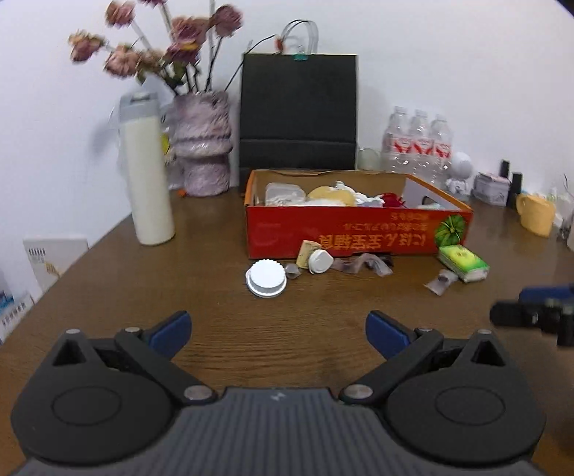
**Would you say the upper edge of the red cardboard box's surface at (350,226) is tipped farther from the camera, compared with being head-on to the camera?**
no

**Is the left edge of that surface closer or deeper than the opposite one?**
closer

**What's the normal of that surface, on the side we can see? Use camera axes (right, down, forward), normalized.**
[0.08, 0.47, -0.88]

